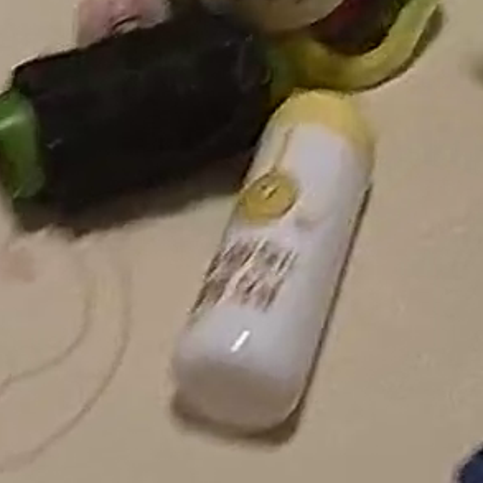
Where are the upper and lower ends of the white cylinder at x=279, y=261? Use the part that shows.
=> x=332, y=92 and x=224, y=428
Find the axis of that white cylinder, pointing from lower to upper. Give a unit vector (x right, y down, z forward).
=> x=0.26, y=-0.74, z=0.62
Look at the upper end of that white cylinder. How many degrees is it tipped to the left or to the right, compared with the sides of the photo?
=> right by 18°
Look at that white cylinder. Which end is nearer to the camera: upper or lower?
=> lower
